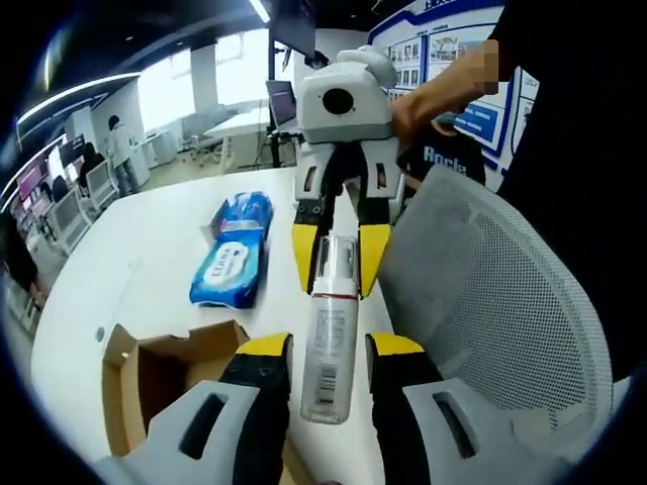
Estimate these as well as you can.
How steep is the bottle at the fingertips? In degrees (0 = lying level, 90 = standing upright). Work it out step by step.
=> Ends: upper [338, 236]; lower [327, 423]
Axis, lower to upper (right, down, forward): x=0.07, y=-0.89, z=0.45
Up: x=-0.01, y=-0.75, z=-0.66
Result: 22 degrees
